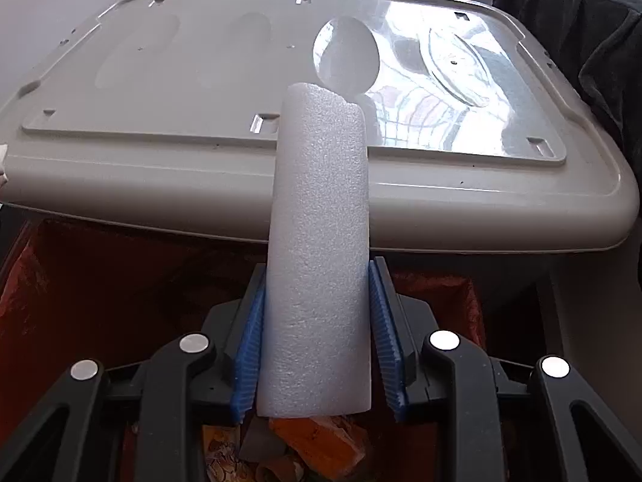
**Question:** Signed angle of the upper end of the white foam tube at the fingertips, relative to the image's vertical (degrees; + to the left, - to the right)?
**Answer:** -1

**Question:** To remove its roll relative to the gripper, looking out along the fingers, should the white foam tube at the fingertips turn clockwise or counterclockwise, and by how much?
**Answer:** turn it 1° CCW

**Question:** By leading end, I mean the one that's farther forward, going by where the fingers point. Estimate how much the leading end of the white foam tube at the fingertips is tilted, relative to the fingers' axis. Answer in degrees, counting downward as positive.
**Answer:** -46

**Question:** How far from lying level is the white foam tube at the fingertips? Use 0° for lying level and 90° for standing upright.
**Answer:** 14°

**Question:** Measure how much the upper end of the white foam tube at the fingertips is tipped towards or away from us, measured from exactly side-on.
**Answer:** 23° away

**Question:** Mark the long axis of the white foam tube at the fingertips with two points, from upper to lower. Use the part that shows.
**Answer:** (320, 84) and (316, 418)

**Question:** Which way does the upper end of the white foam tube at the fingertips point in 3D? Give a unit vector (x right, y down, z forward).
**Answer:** x=0.01, y=-0.94, z=0.35

